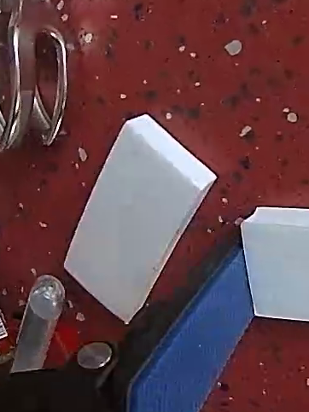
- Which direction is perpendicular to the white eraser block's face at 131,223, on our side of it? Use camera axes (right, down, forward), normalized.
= (-0.52, 0.34, -0.79)
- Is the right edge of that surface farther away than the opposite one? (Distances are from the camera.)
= No
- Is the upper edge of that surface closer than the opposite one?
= Yes
